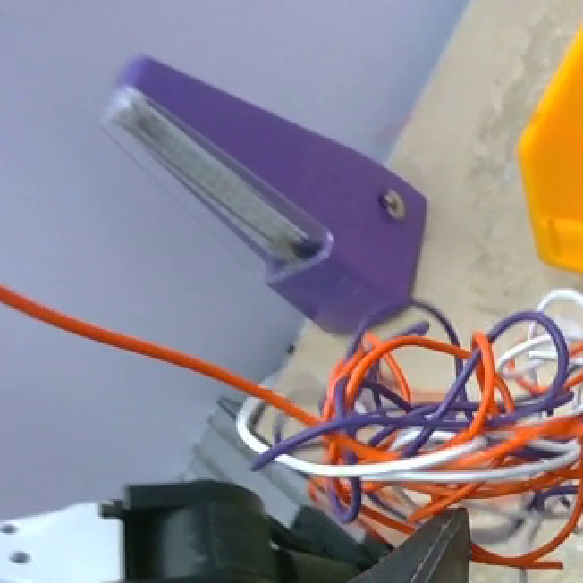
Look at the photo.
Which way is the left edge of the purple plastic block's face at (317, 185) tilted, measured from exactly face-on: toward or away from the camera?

Toward

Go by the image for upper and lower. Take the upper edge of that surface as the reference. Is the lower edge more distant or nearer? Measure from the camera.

Nearer

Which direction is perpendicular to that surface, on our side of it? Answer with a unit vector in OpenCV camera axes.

[0.45, -0.32, -0.83]

